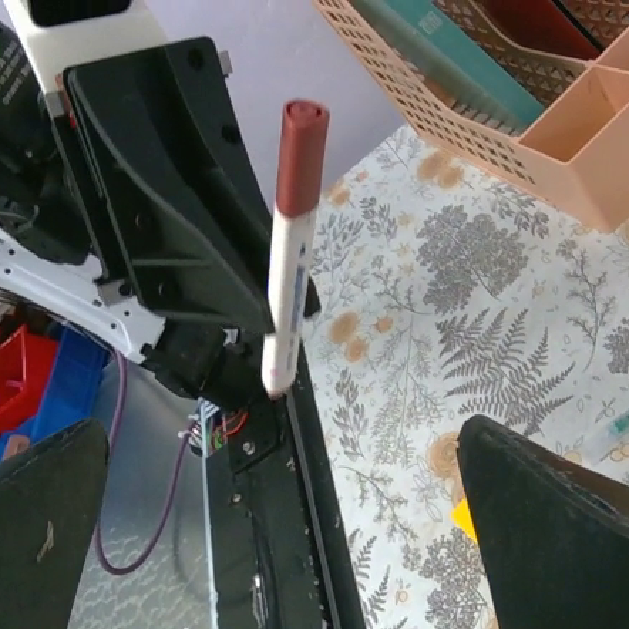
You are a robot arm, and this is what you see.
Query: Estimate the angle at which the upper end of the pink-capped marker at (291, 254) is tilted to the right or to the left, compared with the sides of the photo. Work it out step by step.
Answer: Ends: upper (305, 100); lower (278, 398)
Result: right by 5 deg
